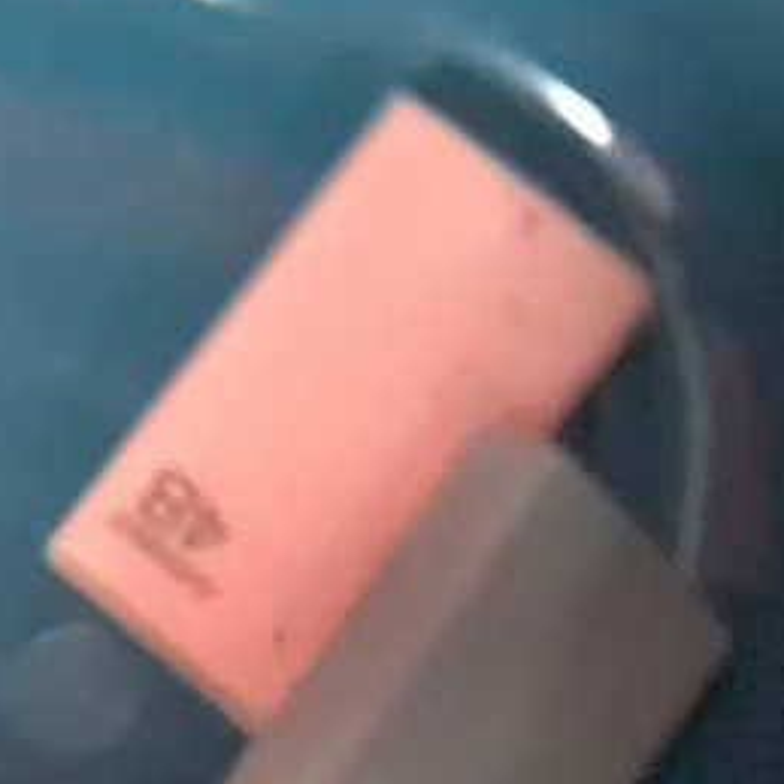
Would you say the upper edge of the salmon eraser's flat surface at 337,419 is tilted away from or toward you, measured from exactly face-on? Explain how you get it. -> Normal (right, down, forward): x=0.20, y=-0.22, z=-0.95
Result: away
